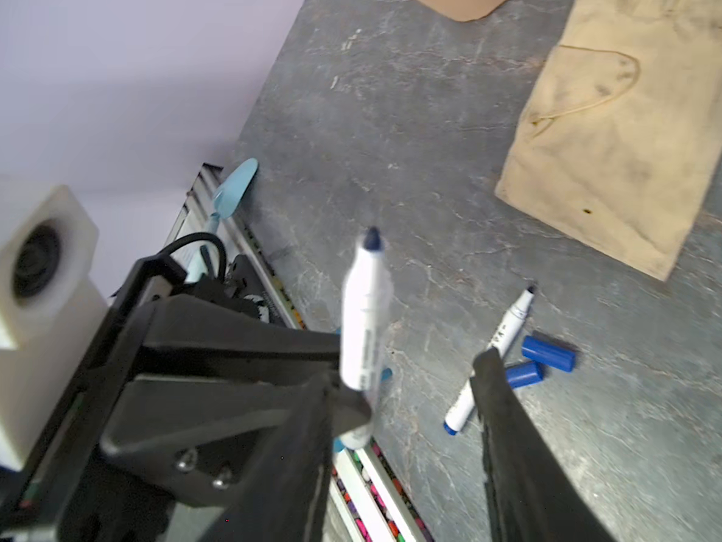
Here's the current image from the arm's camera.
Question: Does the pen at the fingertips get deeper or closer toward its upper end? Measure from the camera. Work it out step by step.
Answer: Ends: upper (370, 227); lower (358, 418)
Axis, lower to upper (right, down, forward): (0.03, -0.67, -0.74)
Result: Closer

